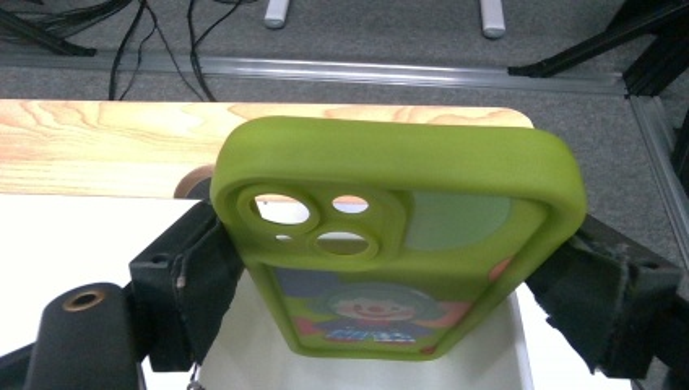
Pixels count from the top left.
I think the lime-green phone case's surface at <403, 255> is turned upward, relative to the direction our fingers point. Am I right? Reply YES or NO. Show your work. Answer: Normal (right, down, forward): [-0.07, 0.79, -0.61]
Fingers: [-0.01, -0.30, 0.95]
Result: NO
